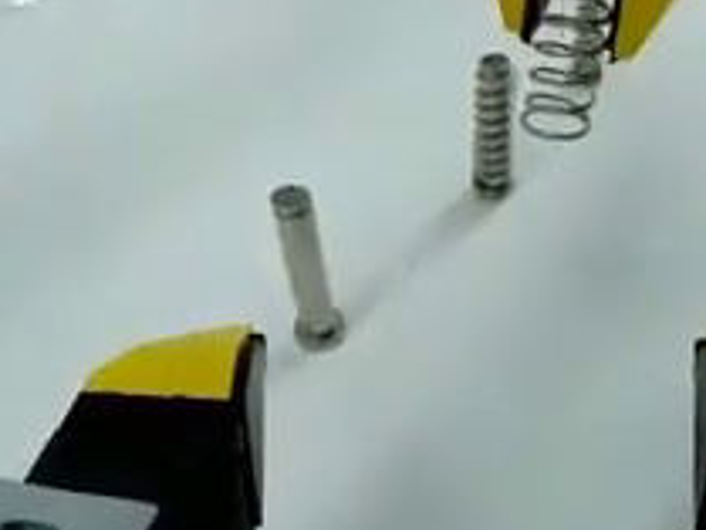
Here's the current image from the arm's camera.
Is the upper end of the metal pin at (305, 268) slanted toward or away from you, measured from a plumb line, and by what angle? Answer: 3 degrees toward
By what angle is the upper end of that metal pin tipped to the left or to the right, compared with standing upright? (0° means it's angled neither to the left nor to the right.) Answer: 1 degree right
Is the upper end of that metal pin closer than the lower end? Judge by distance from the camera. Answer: Yes
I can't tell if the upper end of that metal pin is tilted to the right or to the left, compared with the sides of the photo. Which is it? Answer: Left
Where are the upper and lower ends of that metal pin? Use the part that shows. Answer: (290, 186) and (323, 349)
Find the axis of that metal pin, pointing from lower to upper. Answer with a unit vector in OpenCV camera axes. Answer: (-0.08, -0.68, -0.73)
